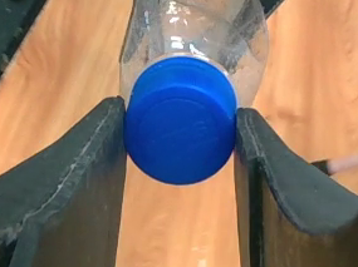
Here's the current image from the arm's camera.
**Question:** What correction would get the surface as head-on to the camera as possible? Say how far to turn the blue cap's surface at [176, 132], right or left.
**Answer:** Turn it 6 degrees right

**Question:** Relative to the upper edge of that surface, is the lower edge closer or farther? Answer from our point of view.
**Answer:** Farther

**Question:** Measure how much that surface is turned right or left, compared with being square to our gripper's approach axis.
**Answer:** 3 degrees left

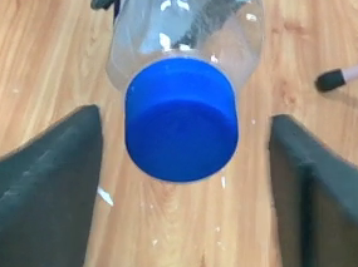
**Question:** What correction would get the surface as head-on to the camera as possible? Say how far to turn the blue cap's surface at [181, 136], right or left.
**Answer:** Turn it 2 degrees left

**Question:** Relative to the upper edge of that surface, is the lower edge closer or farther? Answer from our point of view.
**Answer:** Farther

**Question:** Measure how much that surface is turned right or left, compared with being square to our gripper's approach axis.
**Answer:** 5 degrees right

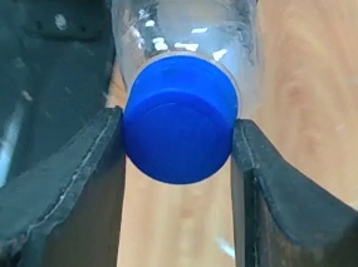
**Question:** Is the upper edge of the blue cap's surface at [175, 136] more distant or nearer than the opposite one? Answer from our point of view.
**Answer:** Nearer

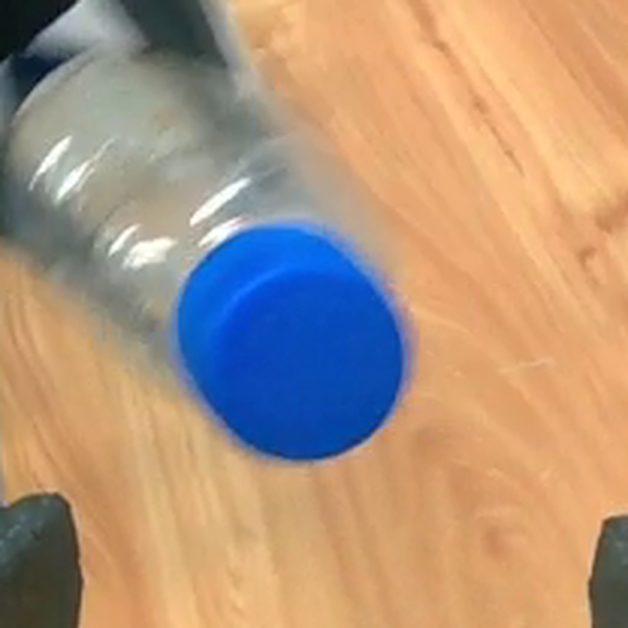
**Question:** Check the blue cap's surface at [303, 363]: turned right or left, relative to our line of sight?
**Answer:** Right

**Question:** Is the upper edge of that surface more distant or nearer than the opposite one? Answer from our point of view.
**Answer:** Nearer

